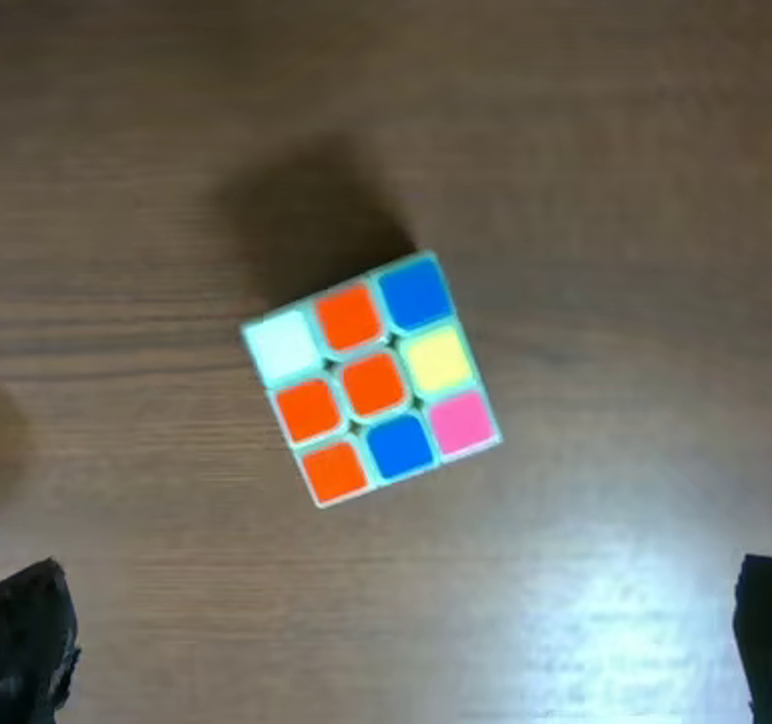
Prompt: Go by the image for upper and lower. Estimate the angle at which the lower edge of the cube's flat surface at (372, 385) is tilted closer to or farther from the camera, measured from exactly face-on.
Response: 12 degrees farther from the camera.

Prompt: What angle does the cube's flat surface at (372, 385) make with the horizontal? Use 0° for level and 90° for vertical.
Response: 1 degree.

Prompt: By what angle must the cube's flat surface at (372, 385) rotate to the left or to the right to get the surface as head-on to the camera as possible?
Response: 0 degrees.

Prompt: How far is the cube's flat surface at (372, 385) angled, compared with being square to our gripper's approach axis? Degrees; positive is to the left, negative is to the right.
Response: -2

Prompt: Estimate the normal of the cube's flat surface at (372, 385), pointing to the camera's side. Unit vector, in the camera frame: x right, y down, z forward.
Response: (0.02, 0.17, -0.99)

